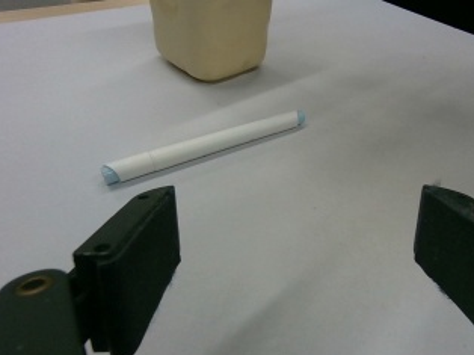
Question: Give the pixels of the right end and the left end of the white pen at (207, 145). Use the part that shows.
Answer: (304, 117) and (102, 176)

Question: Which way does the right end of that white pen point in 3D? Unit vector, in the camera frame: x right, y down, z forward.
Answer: x=0.87, y=-0.31, z=0.39

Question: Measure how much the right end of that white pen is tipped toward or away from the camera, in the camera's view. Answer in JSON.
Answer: {"direction": "away", "degrees": 22}

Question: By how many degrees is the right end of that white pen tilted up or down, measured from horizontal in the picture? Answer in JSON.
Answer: {"direction": "up", "degrees": 16}

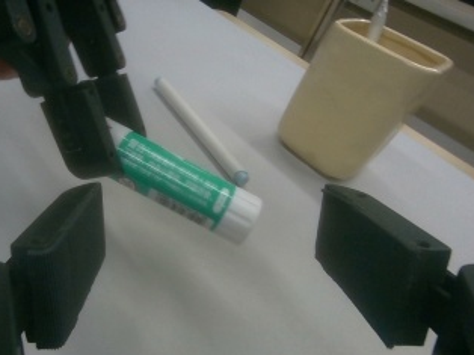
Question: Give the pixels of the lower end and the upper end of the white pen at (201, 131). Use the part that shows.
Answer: (246, 183) and (156, 79)

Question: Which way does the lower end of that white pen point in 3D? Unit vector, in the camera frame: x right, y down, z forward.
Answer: x=0.57, y=0.68, z=-0.45

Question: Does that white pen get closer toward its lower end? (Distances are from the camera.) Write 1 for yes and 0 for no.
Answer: 1

